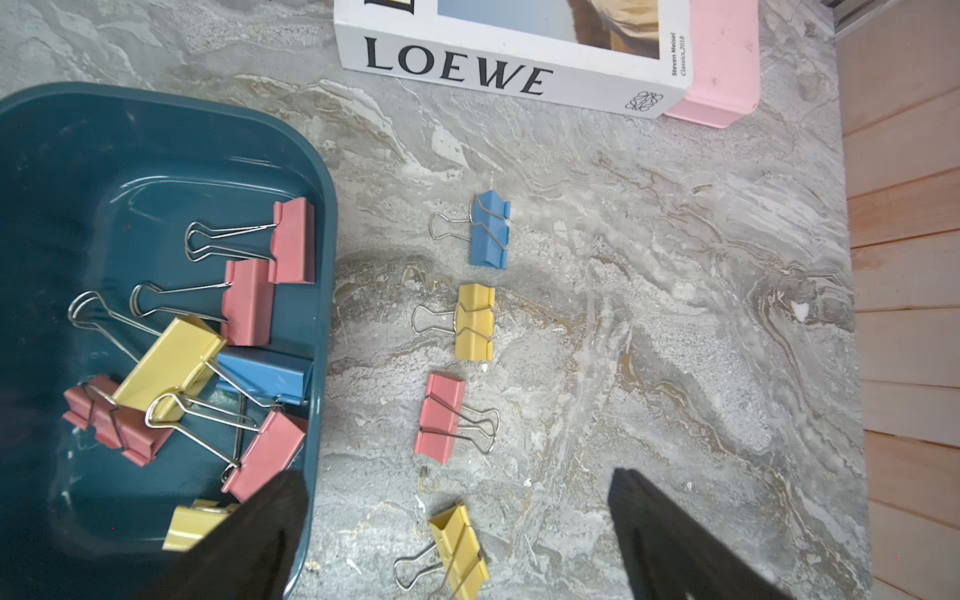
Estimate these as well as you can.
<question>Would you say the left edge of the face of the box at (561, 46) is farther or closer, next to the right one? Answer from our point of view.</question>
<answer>Closer</answer>
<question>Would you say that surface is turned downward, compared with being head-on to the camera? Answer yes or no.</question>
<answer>No</answer>
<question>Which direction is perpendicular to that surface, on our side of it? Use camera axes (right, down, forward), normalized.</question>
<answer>x=0.25, y=-0.08, z=-0.96</answer>
